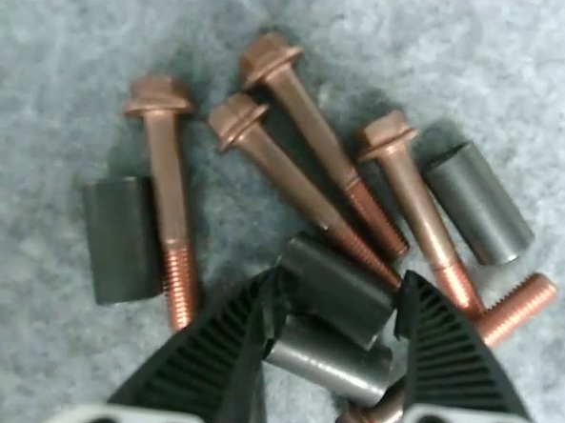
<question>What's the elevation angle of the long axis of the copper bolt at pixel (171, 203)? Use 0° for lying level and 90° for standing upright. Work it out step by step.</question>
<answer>Ends: upper (156, 75); lower (184, 328)
Axis, lower to upper (right, down, forward): x=-0.09, y=-0.99, z=-0.08
Up: x=-0.01, y=0.08, z=-1.00
Result: 0 degrees</answer>
